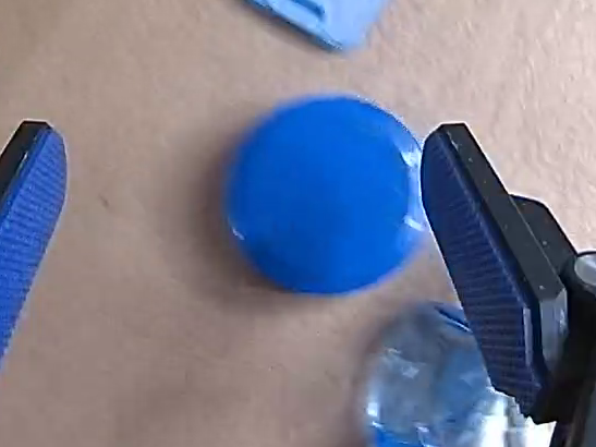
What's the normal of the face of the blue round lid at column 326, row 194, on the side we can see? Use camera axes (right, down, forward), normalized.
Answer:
(0.04, -0.04, -1.00)
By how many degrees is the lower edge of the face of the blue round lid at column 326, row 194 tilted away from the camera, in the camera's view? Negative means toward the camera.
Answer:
-5
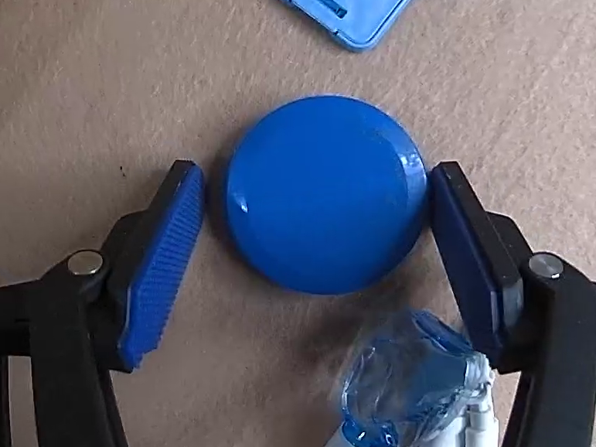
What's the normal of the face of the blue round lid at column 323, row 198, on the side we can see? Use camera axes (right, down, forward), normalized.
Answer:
(-0.04, 0.08, -1.00)
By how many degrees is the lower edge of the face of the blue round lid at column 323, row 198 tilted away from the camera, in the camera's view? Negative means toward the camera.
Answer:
2
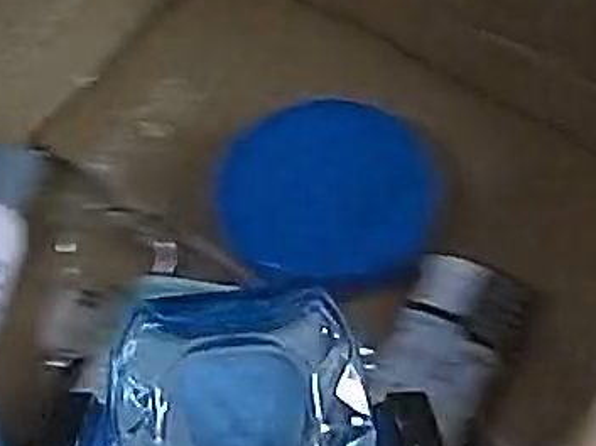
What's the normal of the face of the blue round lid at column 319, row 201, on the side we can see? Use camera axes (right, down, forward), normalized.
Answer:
(-0.09, -0.51, -0.86)
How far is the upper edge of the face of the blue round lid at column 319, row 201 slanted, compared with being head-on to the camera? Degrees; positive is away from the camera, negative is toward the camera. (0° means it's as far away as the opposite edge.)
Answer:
32
